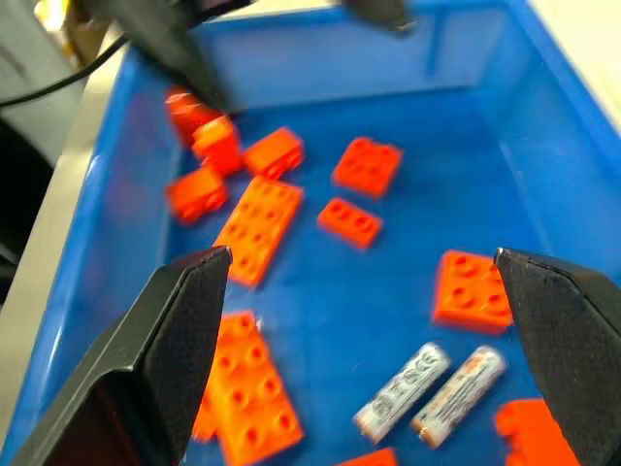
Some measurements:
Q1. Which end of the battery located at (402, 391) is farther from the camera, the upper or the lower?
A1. the upper end

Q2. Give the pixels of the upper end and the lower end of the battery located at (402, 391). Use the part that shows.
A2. (440, 349) and (363, 434)

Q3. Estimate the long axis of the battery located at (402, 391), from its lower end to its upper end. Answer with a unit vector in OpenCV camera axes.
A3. x=0.73, y=-0.63, z=0.27

